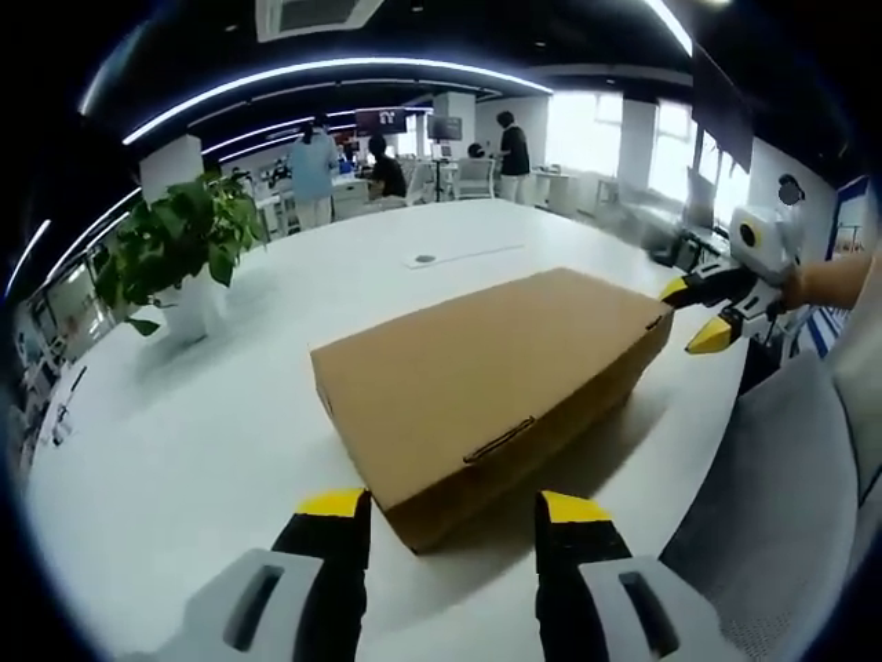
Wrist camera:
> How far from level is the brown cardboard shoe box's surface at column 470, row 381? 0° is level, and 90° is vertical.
6°
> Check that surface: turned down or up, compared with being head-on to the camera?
up
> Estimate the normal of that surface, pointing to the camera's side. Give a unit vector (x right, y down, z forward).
[-0.08, -0.86, -0.50]
